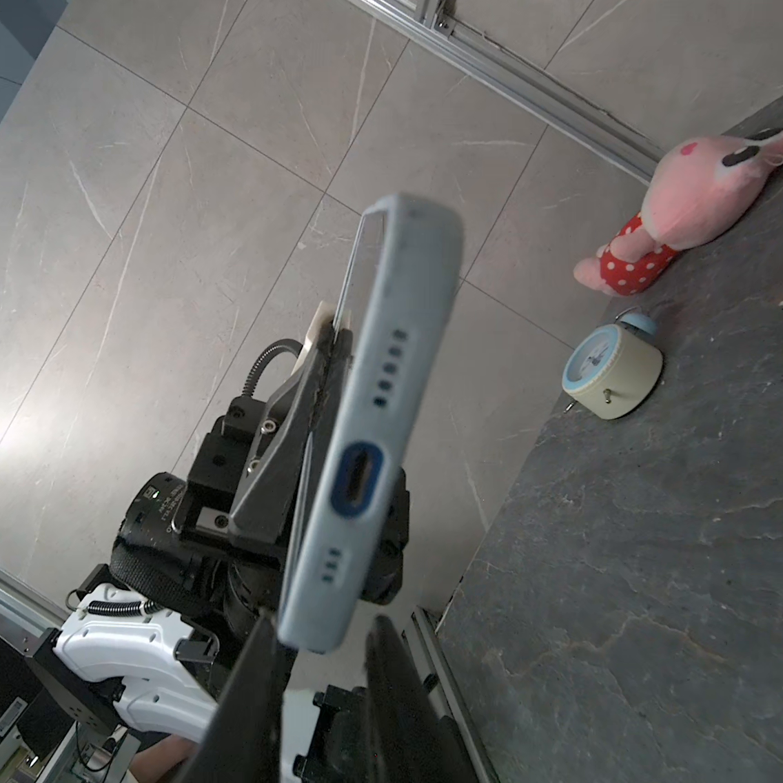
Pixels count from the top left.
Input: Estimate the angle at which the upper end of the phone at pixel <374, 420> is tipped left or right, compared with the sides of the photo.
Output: right by 16 deg
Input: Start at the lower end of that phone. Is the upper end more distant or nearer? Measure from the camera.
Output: nearer
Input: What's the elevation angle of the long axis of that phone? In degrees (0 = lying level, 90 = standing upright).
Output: 14 deg
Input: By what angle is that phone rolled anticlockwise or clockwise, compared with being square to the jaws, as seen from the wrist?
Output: clockwise by 16 deg
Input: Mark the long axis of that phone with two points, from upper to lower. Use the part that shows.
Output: <438, 203> and <305, 653>
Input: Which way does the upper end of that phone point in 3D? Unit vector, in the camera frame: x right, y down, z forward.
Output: [0.30, -0.93, -0.22]
